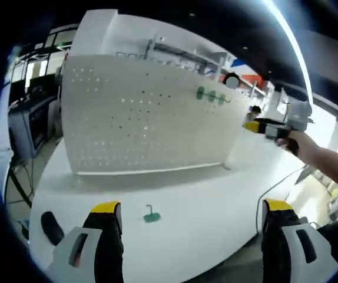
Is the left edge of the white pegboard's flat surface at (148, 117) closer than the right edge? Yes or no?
yes
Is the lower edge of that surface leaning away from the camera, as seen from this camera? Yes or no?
yes
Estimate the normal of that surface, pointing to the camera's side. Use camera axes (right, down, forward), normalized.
[0.35, 0.48, -0.81]
